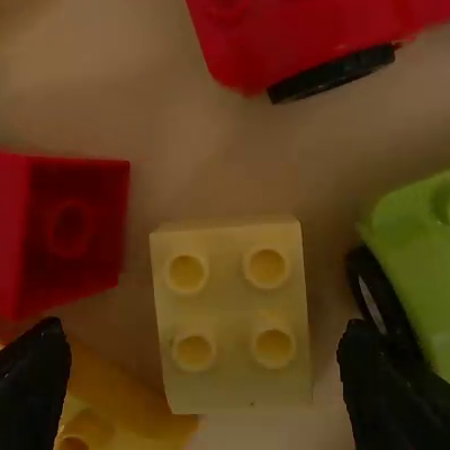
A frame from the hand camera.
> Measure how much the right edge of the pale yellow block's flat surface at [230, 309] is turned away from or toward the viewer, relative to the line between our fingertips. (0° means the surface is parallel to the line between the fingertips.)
Toward the viewer by 5 degrees.
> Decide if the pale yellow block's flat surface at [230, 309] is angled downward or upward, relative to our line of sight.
Downward.
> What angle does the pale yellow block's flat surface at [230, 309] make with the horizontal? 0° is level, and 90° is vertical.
2 degrees.
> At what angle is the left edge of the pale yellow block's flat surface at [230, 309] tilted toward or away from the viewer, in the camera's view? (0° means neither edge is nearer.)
Away from the viewer by 1 degree.
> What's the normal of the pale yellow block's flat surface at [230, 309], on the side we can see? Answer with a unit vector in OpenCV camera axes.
x=-0.03, y=0.12, z=-0.99
